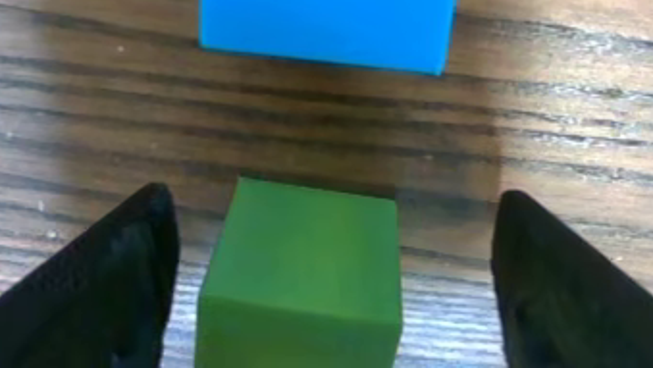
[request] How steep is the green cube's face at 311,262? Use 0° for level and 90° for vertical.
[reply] 89°
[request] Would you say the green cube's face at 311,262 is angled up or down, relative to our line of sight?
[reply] up
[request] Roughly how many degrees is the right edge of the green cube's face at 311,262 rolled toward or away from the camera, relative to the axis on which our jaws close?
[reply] away from the camera by 7°
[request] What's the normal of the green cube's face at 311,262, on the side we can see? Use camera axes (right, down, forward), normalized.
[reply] (0.14, -0.82, -0.55)
